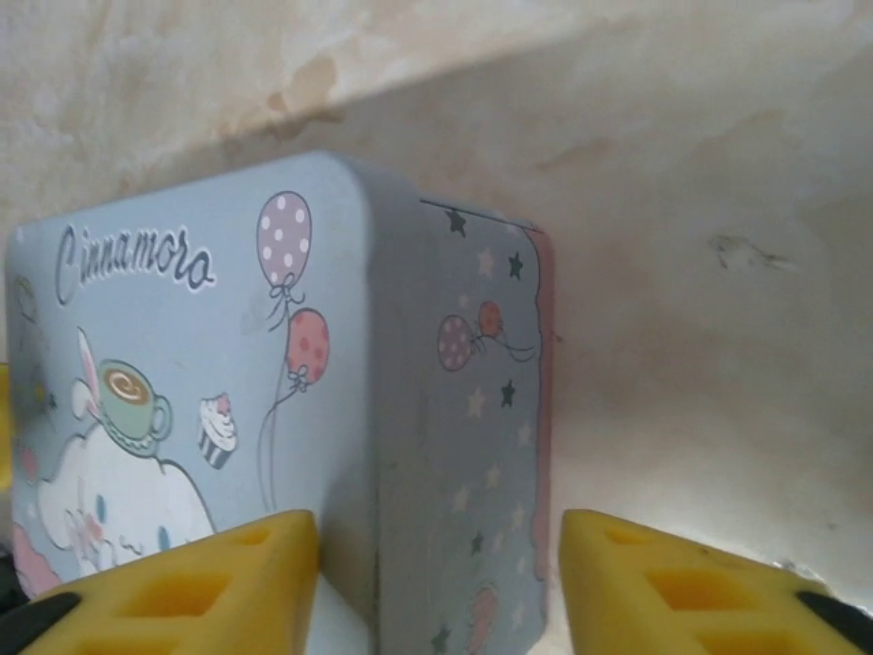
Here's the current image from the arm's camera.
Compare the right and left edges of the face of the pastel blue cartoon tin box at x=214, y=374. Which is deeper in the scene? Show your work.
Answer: Normal (right, down, forward): (-0.58, 0.04, -0.81)
Result: left
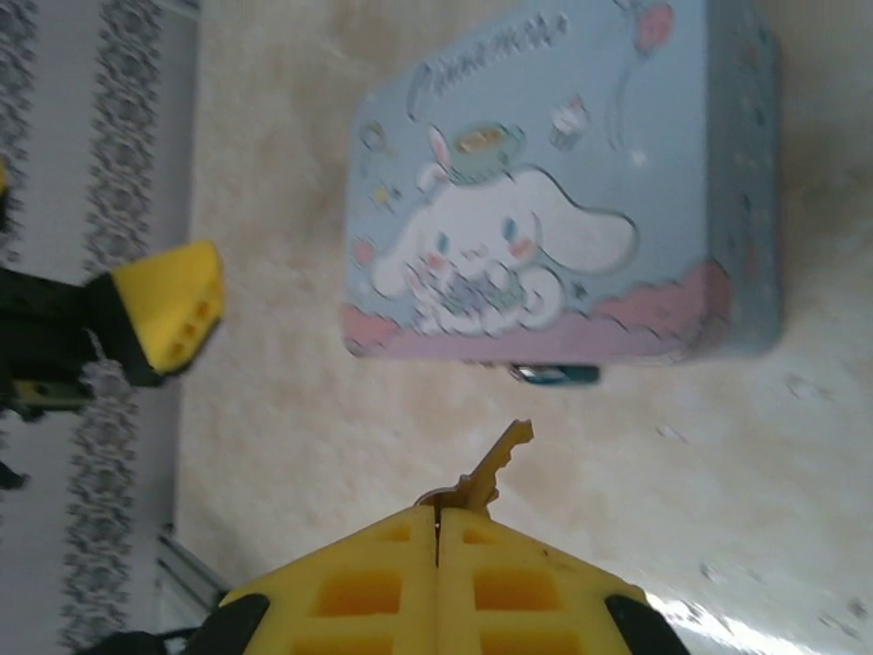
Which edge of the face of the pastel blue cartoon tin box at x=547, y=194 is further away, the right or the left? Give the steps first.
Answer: Normal (right, down, forward): (-0.74, -0.05, -0.67)
Result: left
